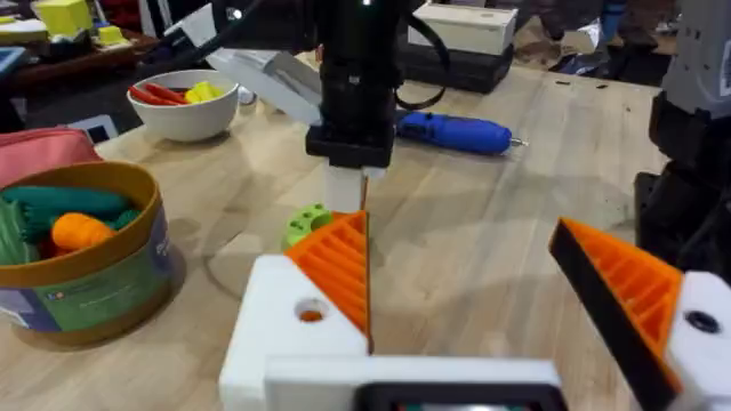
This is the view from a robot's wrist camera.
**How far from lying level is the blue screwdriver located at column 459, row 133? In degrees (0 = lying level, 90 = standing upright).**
0°

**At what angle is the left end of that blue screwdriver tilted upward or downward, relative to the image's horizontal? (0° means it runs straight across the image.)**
10° up

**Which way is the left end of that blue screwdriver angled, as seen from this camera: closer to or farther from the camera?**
farther

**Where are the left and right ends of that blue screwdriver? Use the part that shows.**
column 396, row 122 and column 526, row 146

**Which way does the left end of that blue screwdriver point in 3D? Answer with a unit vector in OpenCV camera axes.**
x=-0.92, y=-0.24, z=0.31

